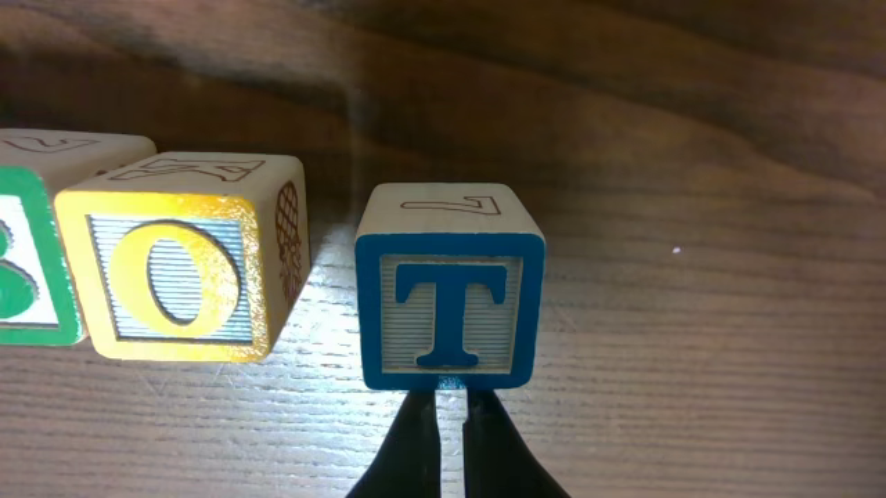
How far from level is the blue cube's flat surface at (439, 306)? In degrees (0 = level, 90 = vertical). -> 1°
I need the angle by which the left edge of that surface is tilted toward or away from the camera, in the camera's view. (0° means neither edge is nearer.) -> 2° toward the camera
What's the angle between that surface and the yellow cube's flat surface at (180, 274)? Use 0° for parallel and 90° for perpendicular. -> 2°
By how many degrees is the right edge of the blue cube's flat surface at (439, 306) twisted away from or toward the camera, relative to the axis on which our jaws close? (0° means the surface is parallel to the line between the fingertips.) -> 2° away from the camera
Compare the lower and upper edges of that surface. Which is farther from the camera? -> the lower edge
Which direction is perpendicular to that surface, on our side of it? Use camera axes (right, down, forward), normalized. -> x=0.04, y=0.37, z=-0.93
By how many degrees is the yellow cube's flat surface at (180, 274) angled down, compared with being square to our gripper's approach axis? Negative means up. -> -4
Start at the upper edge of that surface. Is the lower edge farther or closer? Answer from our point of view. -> farther
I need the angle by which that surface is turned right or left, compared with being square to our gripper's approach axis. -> 4° right
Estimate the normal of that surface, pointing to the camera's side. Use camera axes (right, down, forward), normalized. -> x=0.07, y=0.36, z=-0.93
